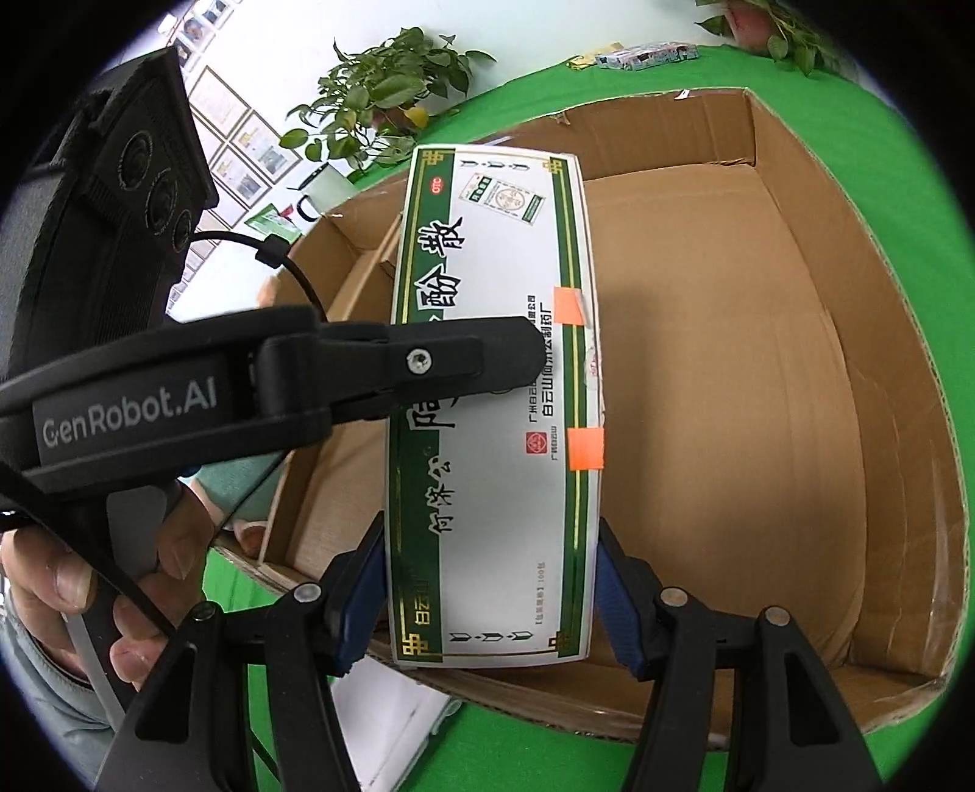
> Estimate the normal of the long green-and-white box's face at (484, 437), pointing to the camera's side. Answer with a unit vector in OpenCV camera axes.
[0.07, -0.18, -0.98]
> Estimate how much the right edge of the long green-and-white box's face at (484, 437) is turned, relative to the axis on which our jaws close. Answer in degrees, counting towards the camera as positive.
-4
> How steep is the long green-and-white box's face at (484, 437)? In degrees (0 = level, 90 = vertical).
39 degrees.
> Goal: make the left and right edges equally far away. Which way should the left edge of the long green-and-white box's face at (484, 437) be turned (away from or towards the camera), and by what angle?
Turn it away from the camera by 4 degrees.
